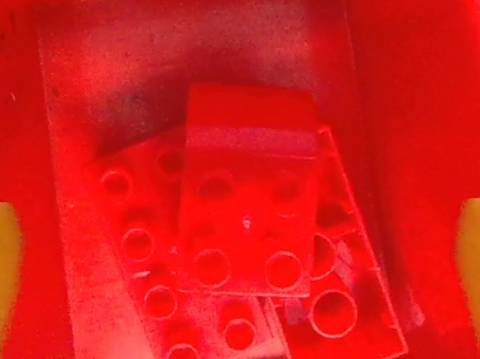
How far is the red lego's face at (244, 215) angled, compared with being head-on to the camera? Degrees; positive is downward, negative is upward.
13
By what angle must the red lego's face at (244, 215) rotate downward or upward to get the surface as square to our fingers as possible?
Turn it down by 31°.
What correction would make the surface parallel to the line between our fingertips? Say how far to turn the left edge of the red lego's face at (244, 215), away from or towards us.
Turn it away from us by 1°.
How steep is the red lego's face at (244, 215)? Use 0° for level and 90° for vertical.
2°.
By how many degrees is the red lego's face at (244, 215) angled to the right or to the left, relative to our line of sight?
Right by 2°.
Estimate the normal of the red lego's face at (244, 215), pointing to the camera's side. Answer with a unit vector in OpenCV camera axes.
x=0.02, y=0.17, z=-0.98
